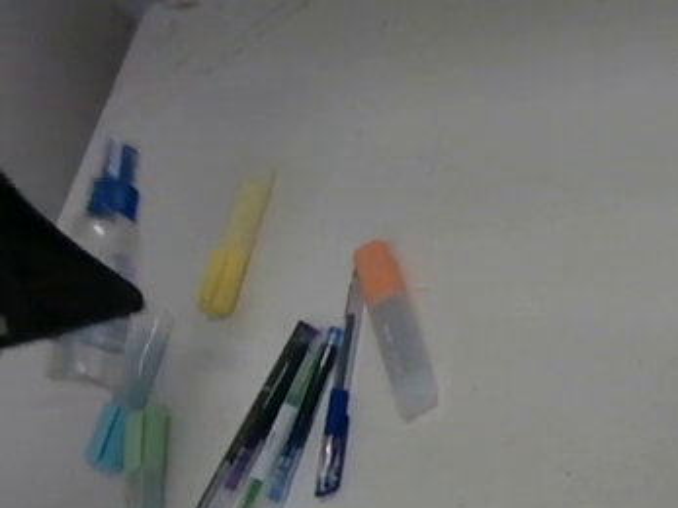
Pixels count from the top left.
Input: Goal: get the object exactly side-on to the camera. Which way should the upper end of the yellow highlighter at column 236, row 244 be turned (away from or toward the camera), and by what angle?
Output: Turn it toward the camera by 31°
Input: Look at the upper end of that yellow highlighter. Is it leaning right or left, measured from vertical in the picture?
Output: Right
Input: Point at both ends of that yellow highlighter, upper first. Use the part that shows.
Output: column 264, row 170 and column 208, row 316
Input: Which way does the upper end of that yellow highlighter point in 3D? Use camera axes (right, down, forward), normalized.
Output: (0.28, -0.79, 0.54)
